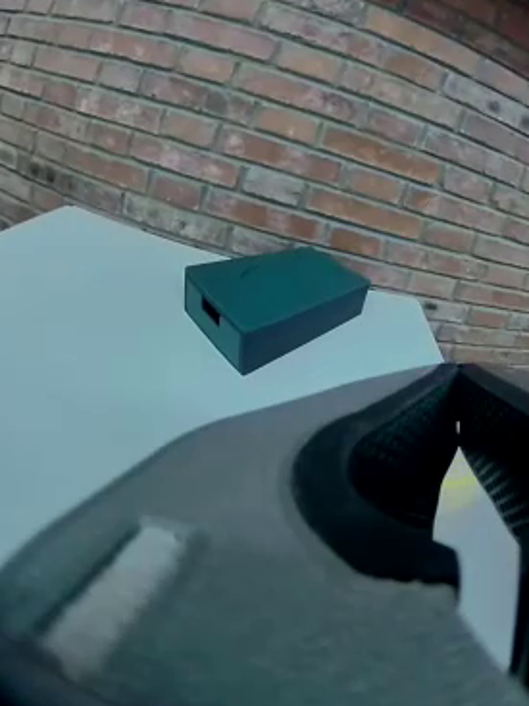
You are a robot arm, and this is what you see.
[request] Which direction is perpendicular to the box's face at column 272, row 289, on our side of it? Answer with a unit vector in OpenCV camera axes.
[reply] x=0.07, y=-0.73, z=-0.68
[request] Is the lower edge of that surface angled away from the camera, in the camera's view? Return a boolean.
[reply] False
